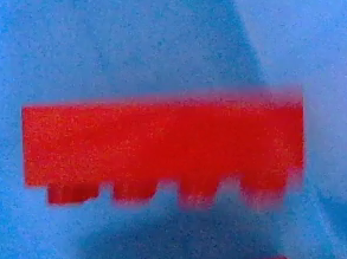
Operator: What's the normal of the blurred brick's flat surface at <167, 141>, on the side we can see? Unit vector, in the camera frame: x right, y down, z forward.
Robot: [0.01, 0.00, -1.00]
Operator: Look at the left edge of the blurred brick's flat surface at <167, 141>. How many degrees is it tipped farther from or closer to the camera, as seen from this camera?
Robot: 0°
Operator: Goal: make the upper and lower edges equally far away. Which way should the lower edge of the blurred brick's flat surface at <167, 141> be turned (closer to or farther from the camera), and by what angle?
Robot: turn it closer to the camera by 2°
